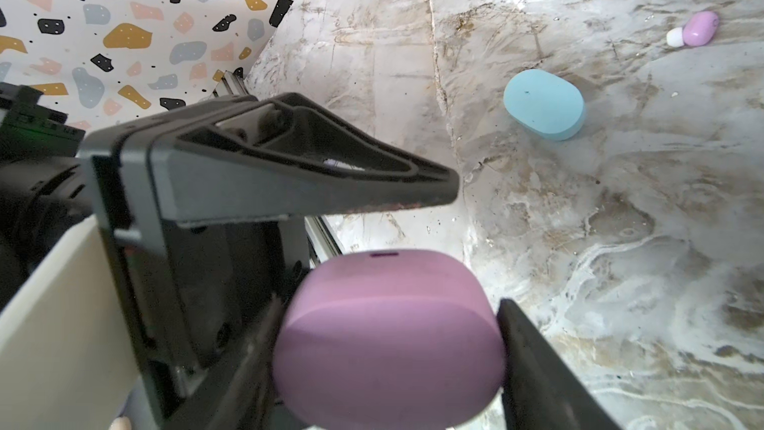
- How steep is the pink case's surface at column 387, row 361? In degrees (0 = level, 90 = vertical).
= 43 degrees
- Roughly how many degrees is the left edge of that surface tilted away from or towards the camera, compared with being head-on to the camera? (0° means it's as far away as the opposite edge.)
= Away by 2 degrees
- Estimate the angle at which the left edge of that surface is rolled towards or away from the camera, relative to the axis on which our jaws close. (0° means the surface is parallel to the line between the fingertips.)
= Away by 2 degrees
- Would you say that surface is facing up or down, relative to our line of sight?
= Down
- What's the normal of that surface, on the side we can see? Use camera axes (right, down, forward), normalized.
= x=-0.04, y=0.34, z=-0.94
